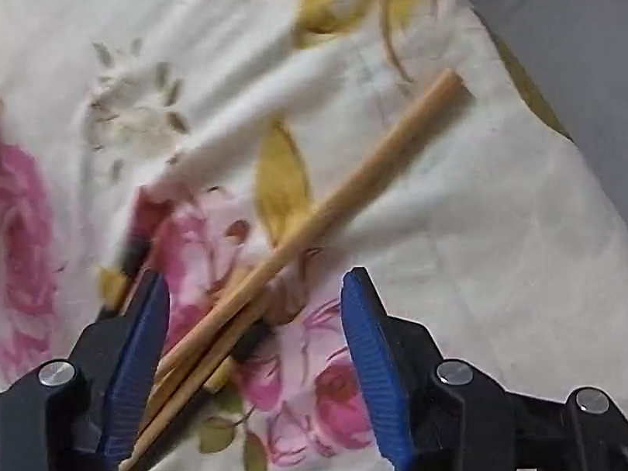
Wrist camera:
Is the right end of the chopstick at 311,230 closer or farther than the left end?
closer
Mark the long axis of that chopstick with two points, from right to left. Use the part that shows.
461,77 and 153,373
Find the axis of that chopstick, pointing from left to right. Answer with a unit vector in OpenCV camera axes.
[0.69, -0.66, -0.28]
